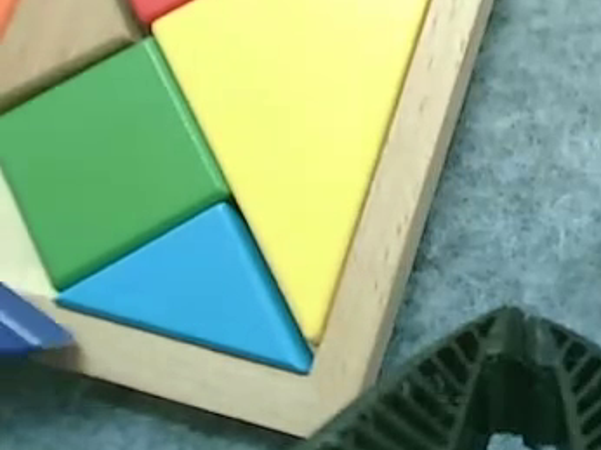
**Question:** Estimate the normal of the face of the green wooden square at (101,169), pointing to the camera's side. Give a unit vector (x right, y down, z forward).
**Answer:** [-0.33, -0.16, -0.93]

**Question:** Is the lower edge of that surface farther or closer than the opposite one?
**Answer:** Closer

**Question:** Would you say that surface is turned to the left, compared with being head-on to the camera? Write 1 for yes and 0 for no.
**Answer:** 1

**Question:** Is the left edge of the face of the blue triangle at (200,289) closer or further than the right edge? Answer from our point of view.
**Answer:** Further

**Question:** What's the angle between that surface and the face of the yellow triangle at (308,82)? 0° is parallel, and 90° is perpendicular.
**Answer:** 2°

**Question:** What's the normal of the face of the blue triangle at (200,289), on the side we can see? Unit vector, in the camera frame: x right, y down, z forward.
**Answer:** [-0.33, -0.13, -0.94]

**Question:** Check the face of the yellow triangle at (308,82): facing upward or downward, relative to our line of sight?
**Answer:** Upward

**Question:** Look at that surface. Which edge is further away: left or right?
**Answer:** The left edge

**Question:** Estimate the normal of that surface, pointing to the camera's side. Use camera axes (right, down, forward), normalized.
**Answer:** [-0.31, -0.16, -0.94]

